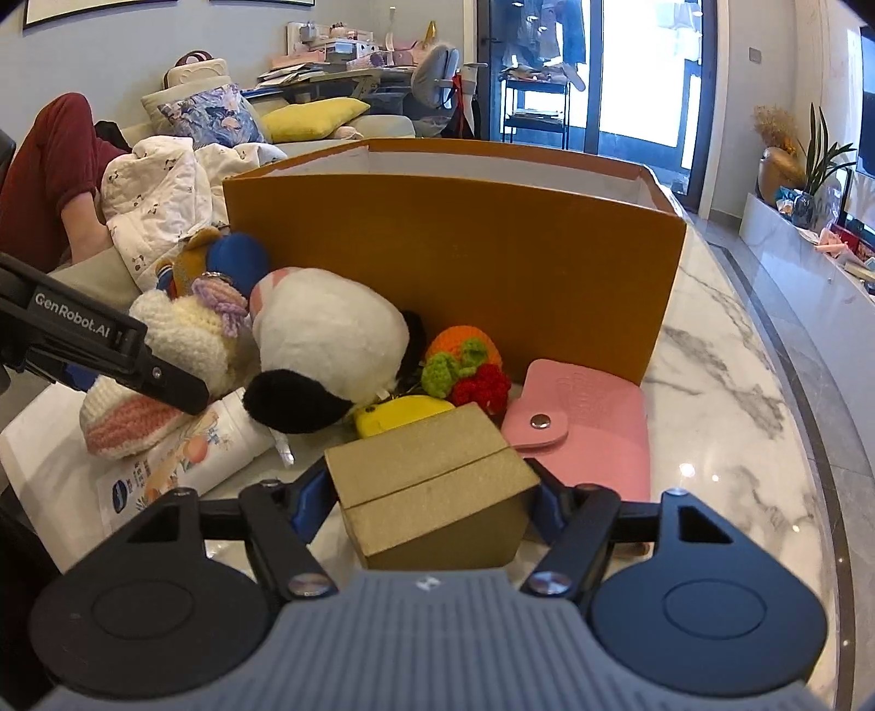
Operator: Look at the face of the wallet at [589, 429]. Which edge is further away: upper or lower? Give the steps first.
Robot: Normal (right, down, forward): (0.04, -0.78, -0.62)
Result: the upper edge
